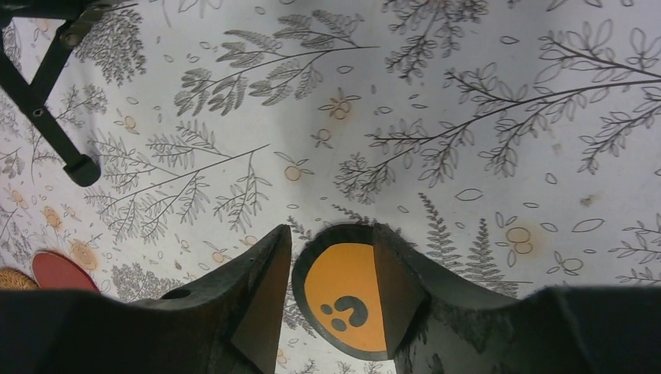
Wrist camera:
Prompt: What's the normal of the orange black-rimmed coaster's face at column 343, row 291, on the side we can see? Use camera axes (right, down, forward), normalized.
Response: (-0.37, 0.38, -0.85)

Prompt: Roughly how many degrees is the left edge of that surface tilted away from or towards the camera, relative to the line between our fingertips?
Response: away from the camera by 21°

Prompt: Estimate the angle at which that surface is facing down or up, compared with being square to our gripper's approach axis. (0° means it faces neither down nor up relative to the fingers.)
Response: up by 26°

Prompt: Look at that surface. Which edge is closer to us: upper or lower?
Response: the upper edge

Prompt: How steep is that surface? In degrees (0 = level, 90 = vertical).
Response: 0°

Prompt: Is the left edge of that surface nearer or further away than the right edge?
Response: further away

